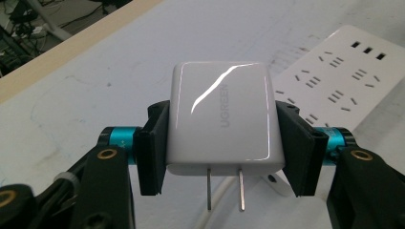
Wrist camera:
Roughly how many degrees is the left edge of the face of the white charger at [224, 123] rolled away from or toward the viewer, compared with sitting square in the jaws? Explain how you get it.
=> Normal (right, down, forward): (-0.02, -0.44, -0.90)
Line between the fingertips: (1.00, 0.00, 0.00)
Result: 1° away from the viewer
